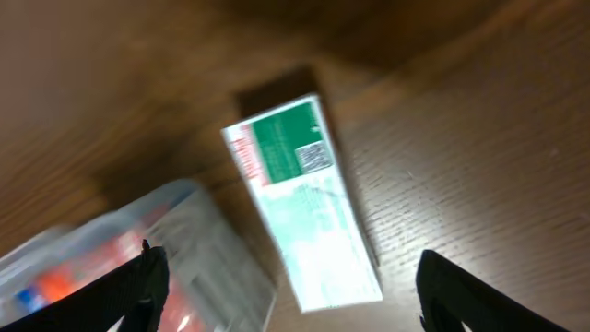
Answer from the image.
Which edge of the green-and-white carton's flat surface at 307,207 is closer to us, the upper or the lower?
upper
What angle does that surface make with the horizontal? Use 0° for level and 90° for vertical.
4°
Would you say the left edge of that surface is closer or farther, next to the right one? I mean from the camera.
farther
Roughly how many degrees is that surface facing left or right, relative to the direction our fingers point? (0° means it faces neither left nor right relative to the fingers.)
left by 14°
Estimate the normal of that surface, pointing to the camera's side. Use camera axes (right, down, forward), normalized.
(-0.24, 0.34, -0.91)
